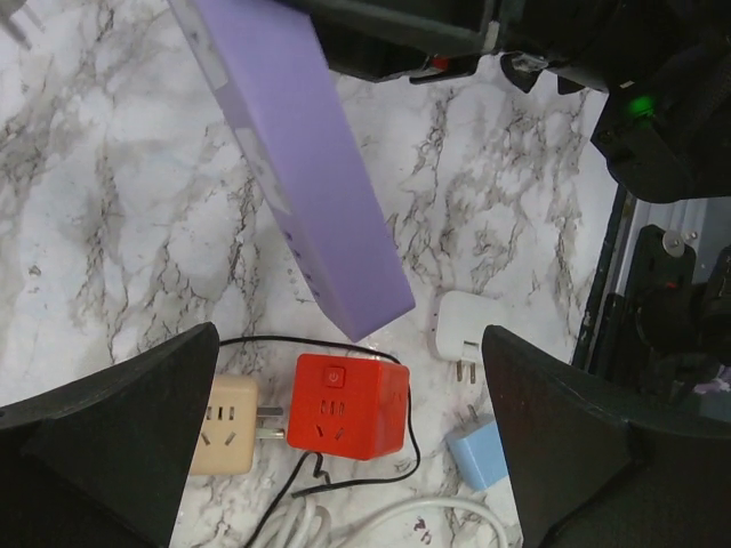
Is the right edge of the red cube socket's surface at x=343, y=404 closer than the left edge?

Yes.

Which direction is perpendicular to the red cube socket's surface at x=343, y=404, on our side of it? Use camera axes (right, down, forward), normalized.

x=-0.37, y=-0.25, z=-0.90

